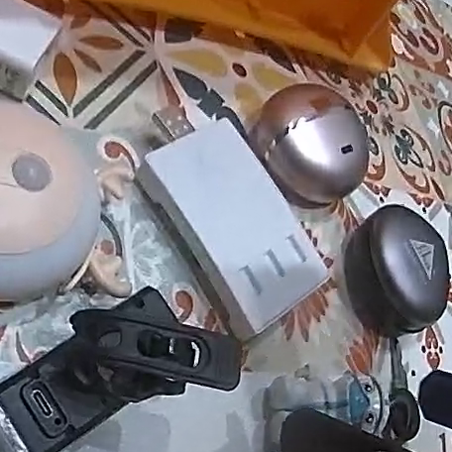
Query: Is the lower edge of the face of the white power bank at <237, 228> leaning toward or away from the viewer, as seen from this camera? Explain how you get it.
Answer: Normal (right, down, forward): (0.47, -0.41, -0.78)
Result: Toward
